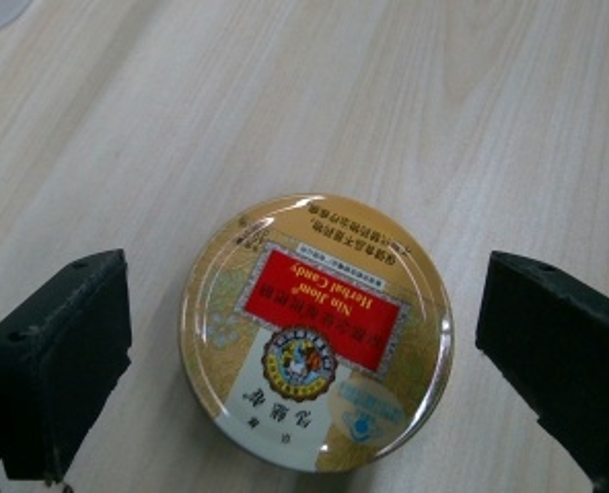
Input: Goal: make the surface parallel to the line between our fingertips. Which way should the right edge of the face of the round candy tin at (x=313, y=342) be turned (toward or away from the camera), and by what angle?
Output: Turn it 4 degrees toward the camera.
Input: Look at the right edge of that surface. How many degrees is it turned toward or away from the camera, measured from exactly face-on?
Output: 9 degrees away.
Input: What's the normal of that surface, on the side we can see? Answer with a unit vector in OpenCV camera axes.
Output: (0.14, -0.31, -0.94)
